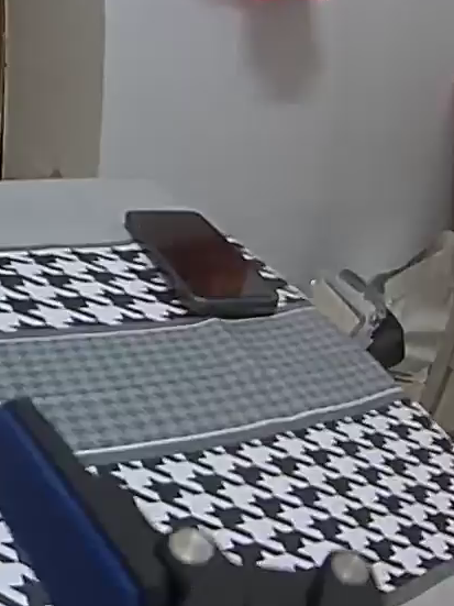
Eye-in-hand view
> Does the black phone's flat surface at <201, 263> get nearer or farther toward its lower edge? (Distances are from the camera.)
nearer
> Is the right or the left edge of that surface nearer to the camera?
left
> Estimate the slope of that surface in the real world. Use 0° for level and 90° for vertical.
1 degree
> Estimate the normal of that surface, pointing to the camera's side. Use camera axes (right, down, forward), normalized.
[0.22, -0.87, -0.43]
